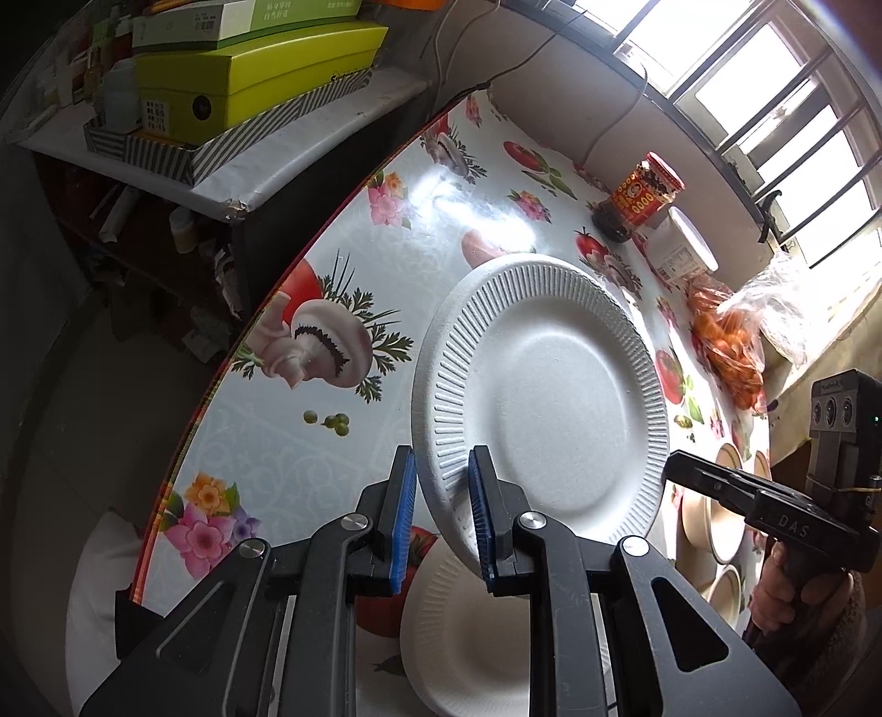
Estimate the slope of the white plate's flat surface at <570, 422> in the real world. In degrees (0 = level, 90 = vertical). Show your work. Normal (right, down, forward): [0.41, -0.28, -0.87]
Up: [0.38, -0.41, -0.83]
Result: 8 degrees
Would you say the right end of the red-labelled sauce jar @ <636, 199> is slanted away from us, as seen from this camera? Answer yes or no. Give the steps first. Ends: right <670, 167>; left <601, 232>
Axis, left to right (right, down, forward): [0.40, -0.42, -0.82]
Result: No
